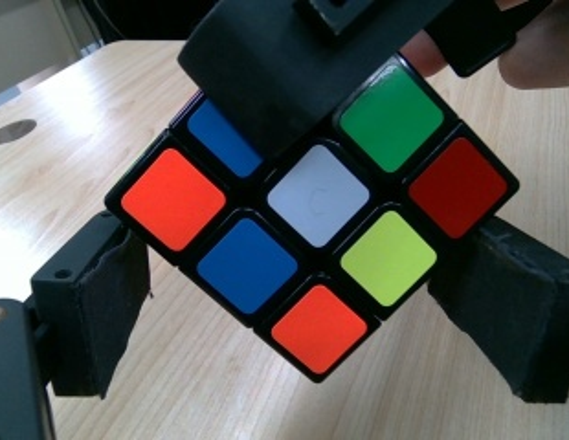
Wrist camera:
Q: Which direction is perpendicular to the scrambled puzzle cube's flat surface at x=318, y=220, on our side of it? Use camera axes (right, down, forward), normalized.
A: x=0.09, y=0.24, z=-0.97
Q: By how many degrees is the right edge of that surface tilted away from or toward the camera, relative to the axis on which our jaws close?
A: 0°
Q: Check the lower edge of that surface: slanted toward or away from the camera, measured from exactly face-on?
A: Away
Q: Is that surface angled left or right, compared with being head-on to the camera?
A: Right
